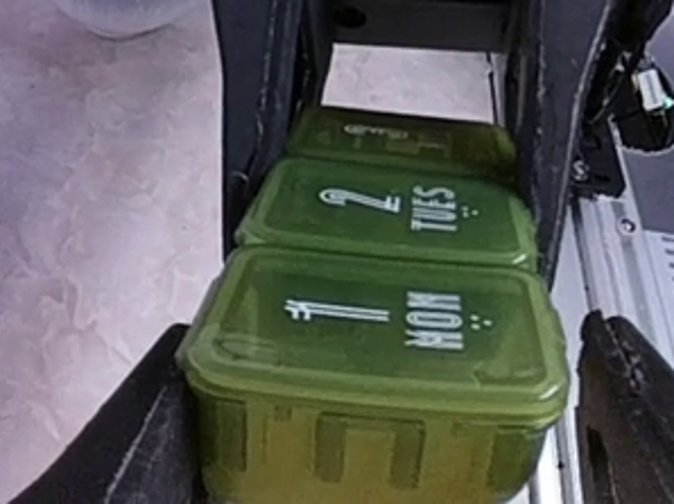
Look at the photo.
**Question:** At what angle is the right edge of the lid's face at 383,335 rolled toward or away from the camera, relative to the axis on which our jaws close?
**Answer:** 5 degrees away from the camera

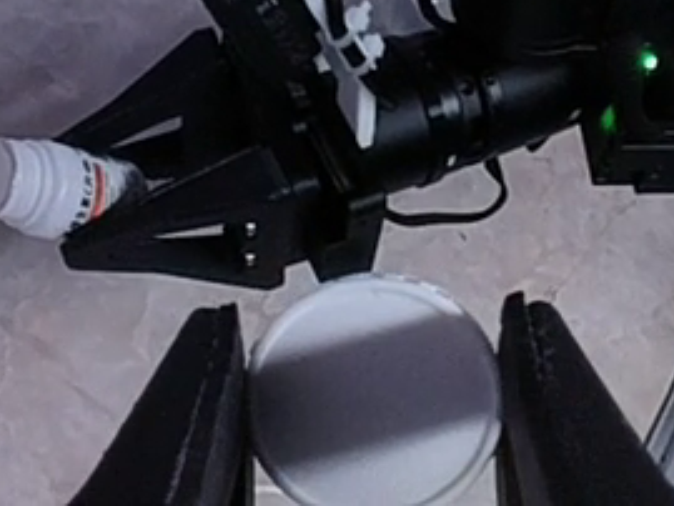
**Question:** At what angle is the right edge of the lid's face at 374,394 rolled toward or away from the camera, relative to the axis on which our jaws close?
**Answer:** 1 degree away from the camera

